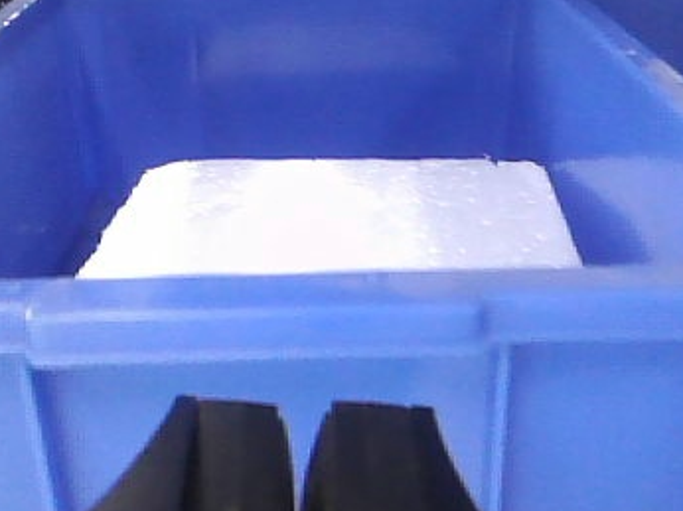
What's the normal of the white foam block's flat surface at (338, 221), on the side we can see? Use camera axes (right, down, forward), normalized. x=-0.02, y=-0.90, z=-0.43
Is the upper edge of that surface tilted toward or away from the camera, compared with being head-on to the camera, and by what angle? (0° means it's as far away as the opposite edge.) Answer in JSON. {"direction": "away", "degrees": 67}
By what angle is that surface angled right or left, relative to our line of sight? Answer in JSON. {"direction": "left", "degrees": 4}
